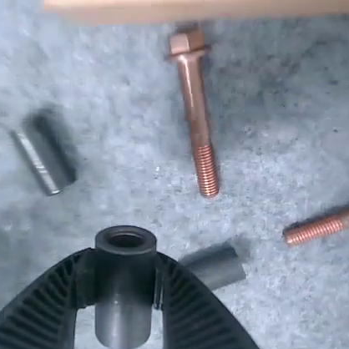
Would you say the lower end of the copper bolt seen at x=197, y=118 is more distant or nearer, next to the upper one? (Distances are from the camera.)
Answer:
more distant
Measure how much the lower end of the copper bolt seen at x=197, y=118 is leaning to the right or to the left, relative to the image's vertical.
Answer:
9° right
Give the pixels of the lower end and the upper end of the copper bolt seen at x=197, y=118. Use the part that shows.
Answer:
x=210, y=196 and x=183, y=31
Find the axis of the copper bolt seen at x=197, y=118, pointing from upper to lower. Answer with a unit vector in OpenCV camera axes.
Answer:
(0.19, 0.89, 0.41)
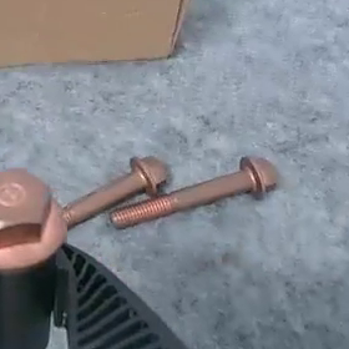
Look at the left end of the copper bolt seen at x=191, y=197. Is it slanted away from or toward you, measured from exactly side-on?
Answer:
toward
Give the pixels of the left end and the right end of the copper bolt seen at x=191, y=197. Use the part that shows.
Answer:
x=112, y=222 and x=276, y=170
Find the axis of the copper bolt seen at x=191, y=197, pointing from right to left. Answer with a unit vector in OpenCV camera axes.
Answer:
(-0.92, 0.30, -0.27)
